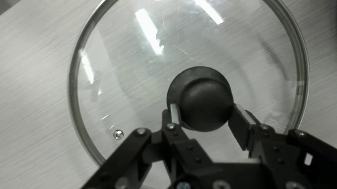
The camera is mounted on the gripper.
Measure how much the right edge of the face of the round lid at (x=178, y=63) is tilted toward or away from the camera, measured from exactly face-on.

0°

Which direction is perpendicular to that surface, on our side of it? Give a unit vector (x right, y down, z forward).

x=-0.06, y=0.21, z=-0.98

